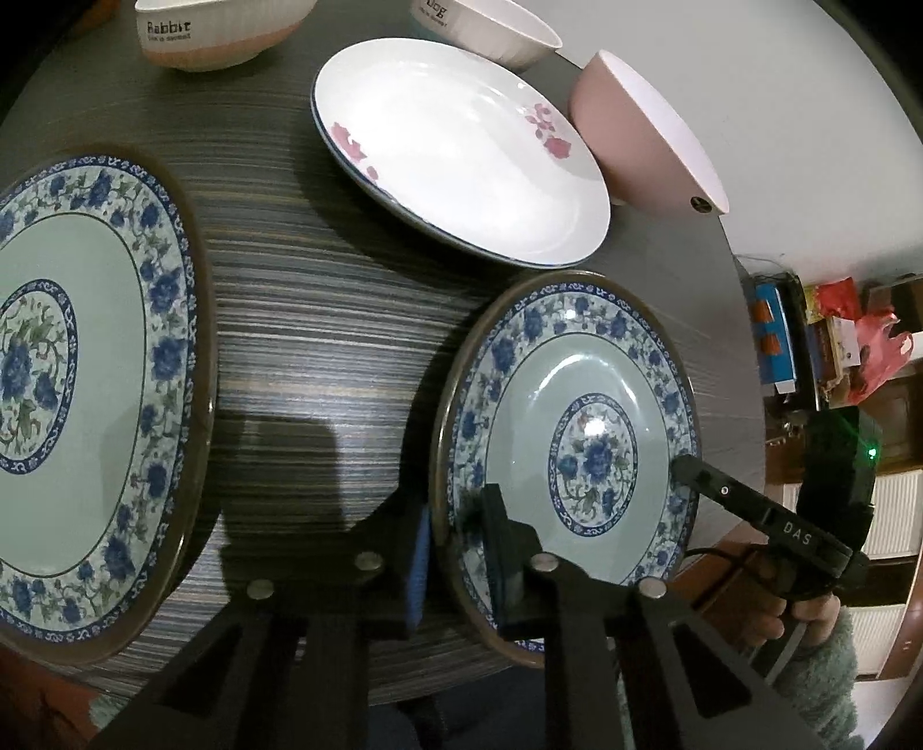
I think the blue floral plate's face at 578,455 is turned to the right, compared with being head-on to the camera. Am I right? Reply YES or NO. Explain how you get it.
Normal (right, down, forward): [0.48, -0.17, -0.86]
Result: YES

